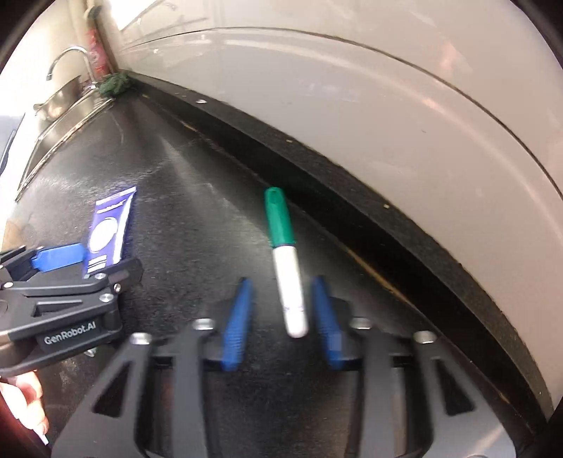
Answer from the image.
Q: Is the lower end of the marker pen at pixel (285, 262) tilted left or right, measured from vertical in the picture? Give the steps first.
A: Ends: lower (298, 337); upper (273, 187)
Result: Right.
